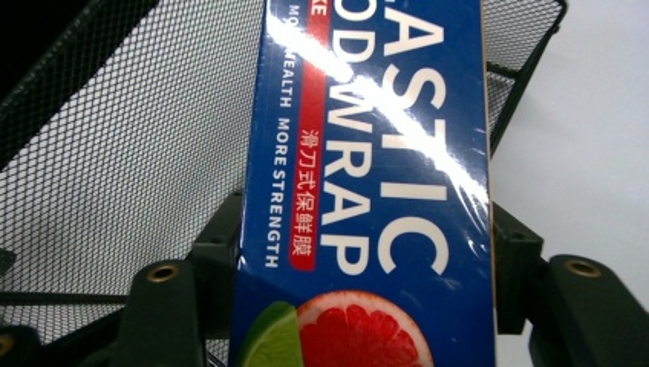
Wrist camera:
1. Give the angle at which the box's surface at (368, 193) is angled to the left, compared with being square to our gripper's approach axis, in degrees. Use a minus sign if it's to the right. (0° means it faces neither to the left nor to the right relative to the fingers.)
0
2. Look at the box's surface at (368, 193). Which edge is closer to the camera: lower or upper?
Lower.
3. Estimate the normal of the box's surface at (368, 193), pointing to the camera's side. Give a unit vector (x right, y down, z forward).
[0.01, -0.19, -0.98]
